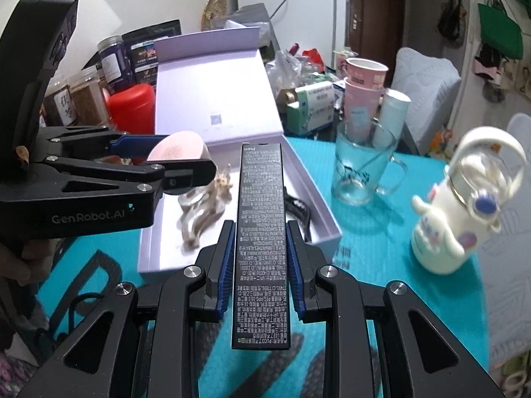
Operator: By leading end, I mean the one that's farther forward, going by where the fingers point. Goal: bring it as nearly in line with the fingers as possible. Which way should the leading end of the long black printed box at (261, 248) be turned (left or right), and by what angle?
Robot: Turn it 2° left
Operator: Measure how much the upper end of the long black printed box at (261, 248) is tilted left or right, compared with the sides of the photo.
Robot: 2° right
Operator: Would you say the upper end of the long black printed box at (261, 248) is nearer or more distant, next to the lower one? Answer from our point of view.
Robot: More distant
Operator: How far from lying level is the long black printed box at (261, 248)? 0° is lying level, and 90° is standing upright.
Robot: 14°
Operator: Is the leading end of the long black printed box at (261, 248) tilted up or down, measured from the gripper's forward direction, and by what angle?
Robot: 36° up
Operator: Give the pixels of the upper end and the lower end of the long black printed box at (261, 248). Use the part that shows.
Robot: (264, 144) and (257, 350)
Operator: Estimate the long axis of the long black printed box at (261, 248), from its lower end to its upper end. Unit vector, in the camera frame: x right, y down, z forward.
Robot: [0.02, -0.86, 0.51]
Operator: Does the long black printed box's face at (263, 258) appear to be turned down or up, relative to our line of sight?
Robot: Up
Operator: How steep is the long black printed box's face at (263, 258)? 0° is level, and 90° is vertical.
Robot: 14°
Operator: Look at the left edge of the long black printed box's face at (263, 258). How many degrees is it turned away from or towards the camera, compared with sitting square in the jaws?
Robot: 3° away
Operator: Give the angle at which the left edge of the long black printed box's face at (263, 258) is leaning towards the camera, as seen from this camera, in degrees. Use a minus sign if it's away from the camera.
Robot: -3
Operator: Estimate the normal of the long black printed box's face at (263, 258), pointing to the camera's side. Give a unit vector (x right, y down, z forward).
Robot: [-0.04, -0.51, -0.86]
